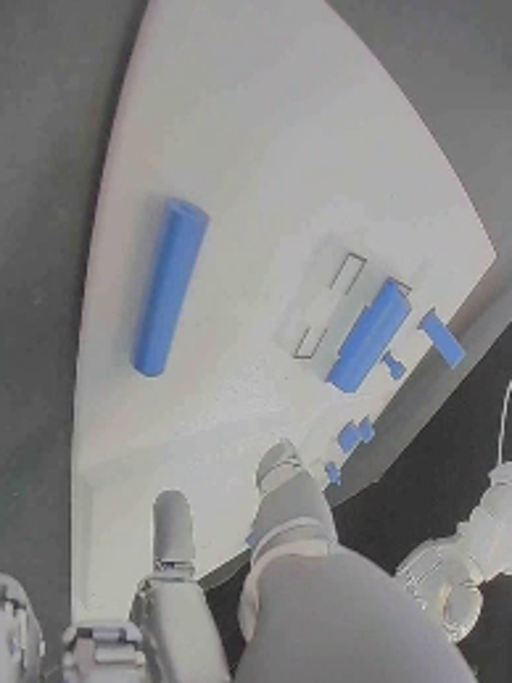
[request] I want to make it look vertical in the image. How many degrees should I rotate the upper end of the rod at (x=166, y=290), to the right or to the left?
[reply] turn it left by 15°
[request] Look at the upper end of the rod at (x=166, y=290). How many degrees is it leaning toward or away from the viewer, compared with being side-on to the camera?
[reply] toward by 24°
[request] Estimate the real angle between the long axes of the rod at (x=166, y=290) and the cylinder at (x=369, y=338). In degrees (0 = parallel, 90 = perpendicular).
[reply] 2°
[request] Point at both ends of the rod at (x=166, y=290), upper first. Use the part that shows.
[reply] (x=192, y=203) and (x=145, y=376)
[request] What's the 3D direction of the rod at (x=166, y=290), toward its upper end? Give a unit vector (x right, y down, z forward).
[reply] (0.43, -0.81, -0.41)
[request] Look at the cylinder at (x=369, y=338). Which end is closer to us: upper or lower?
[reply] upper
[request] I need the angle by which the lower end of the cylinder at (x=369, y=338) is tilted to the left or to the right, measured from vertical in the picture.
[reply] left by 34°
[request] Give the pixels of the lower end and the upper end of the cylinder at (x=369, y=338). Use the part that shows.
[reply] (x=336, y=388) and (x=404, y=287)
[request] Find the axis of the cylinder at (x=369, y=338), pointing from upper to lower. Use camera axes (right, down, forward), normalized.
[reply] (-0.46, 0.79, 0.41)
